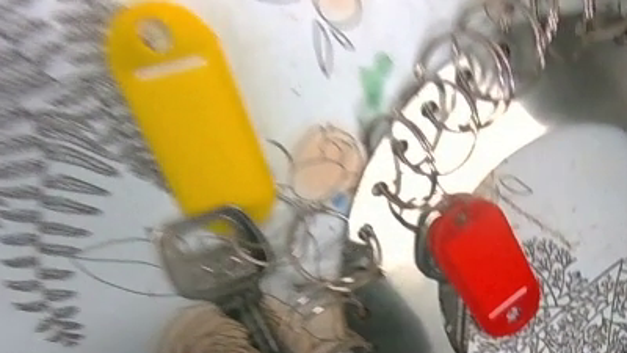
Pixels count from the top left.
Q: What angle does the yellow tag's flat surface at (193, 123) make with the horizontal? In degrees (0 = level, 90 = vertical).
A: 1°
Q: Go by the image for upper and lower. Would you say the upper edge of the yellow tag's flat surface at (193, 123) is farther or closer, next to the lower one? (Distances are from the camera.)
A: Closer
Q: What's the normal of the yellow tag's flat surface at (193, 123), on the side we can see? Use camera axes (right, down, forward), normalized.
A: (0.13, 0.21, -0.97)
